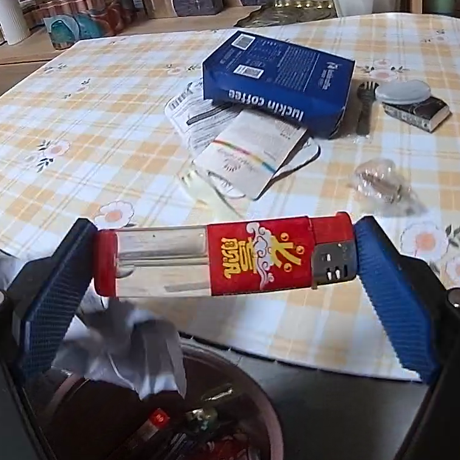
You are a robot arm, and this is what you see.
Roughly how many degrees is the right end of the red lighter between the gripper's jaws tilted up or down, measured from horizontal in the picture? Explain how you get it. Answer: Ends: right (355,247); left (93,262)
Result: 3° up.
